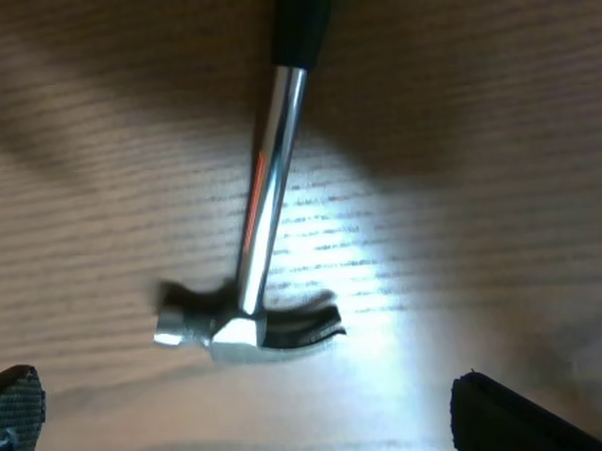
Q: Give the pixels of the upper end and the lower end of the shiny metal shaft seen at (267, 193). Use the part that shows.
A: (292, 67) and (243, 313)
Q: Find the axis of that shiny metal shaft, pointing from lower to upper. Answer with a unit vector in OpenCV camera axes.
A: [0.22, -0.91, -0.35]
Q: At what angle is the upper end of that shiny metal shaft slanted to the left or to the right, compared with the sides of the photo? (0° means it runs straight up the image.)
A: Right by 11 degrees
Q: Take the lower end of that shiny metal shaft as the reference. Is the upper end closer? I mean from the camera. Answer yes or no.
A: Yes
